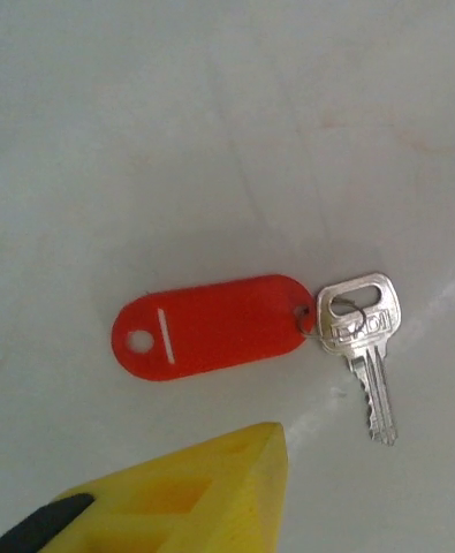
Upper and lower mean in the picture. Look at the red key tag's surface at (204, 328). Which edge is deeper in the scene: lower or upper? The lower edge.
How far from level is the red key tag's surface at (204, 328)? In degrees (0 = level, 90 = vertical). 2°.
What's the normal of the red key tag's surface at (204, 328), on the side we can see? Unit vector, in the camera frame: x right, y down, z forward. (0.01, 0.15, -0.99)
